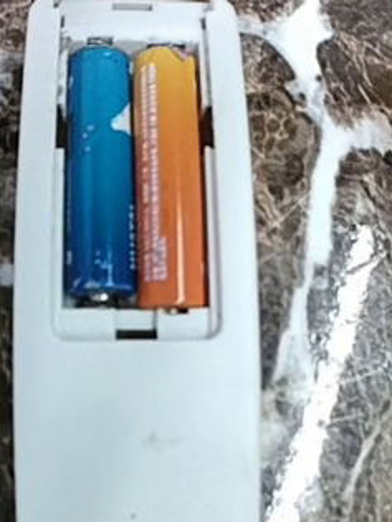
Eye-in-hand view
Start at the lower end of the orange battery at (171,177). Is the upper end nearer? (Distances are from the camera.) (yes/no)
no
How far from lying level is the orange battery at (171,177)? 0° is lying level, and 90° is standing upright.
0°
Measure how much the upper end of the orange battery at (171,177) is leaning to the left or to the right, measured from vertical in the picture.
2° left
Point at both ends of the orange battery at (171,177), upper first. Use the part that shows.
(165,46) and (175,307)
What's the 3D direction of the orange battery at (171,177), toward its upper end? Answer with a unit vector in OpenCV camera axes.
[-0.03, -0.97, 0.24]
